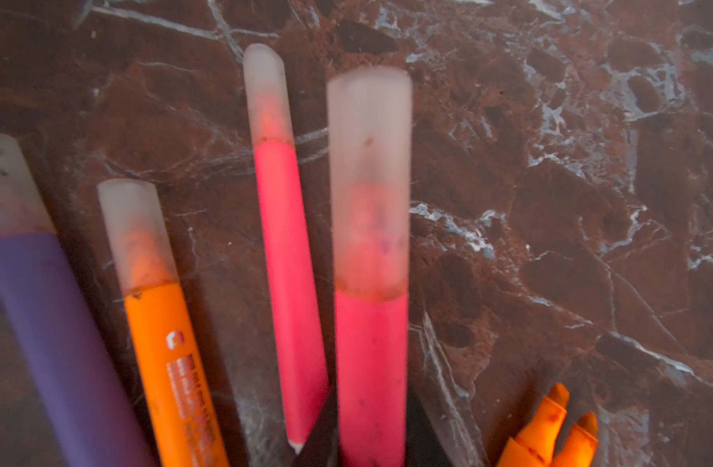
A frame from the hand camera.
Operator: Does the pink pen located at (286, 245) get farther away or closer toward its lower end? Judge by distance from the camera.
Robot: Closer
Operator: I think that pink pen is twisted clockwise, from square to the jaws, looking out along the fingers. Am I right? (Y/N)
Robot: N
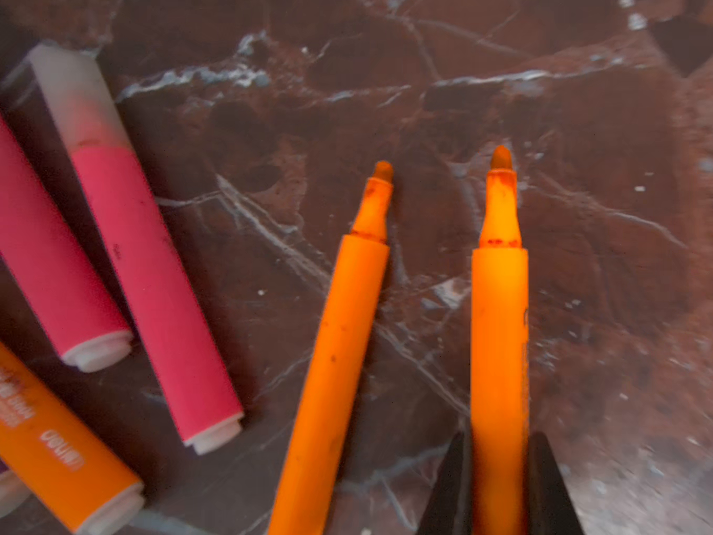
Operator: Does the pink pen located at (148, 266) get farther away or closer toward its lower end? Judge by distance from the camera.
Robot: Closer
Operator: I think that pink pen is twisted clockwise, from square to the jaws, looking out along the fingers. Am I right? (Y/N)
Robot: N
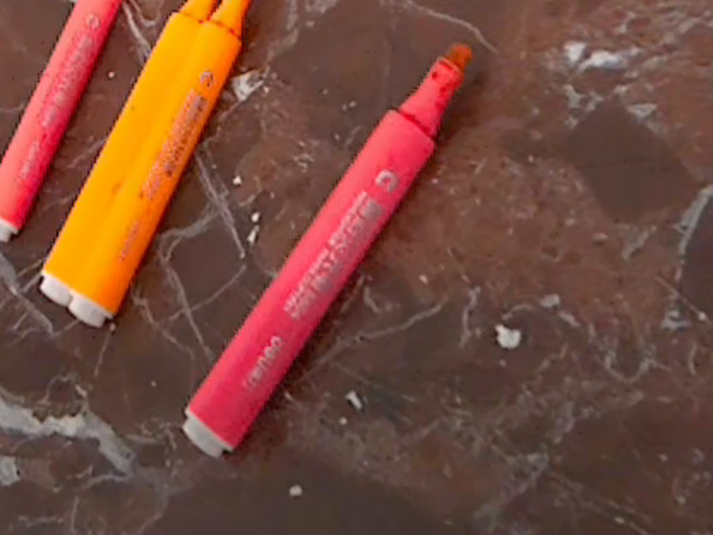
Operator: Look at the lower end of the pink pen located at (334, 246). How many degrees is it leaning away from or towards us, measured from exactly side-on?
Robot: Towards us by 2 degrees
